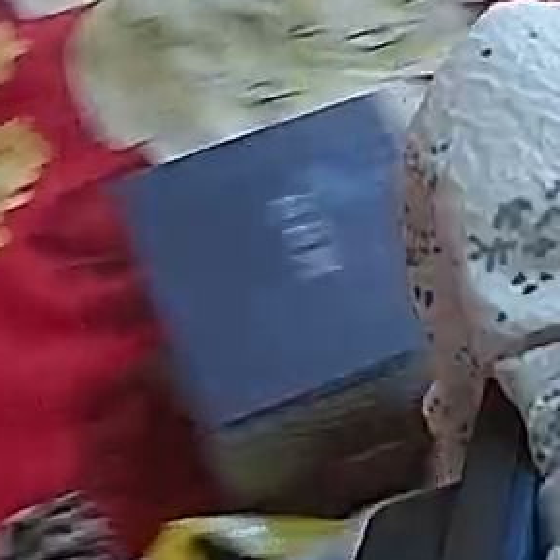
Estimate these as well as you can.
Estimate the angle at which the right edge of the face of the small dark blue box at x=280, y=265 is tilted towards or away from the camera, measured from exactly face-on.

Towards the camera by 6°

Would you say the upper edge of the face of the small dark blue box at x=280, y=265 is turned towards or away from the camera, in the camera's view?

Away from the camera

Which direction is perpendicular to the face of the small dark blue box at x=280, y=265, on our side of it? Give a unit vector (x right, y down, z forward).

(-0.09, -0.54, -0.84)

